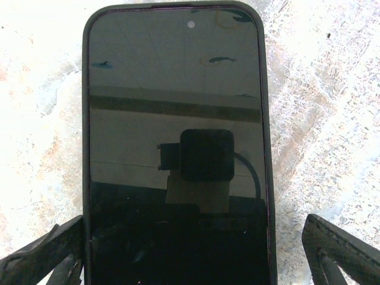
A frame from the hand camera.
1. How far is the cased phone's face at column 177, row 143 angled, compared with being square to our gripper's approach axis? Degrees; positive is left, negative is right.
-1
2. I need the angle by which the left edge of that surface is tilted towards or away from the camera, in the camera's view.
4 degrees away
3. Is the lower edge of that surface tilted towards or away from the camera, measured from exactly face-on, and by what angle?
2 degrees towards
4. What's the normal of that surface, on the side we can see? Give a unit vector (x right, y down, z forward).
[-0.01, -0.04, -1.00]
